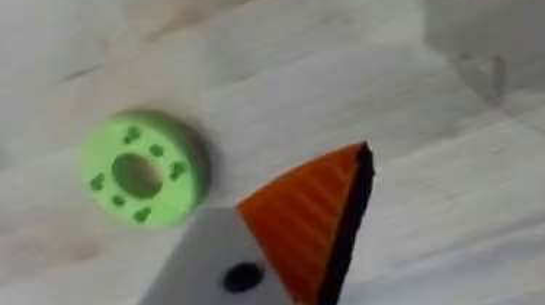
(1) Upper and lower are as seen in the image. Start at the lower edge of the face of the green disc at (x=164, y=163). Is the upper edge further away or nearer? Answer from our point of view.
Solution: nearer
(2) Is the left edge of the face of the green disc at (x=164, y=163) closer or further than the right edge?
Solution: further
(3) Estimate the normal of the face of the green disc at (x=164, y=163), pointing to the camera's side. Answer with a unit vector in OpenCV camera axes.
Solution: (-0.37, 0.39, -0.84)
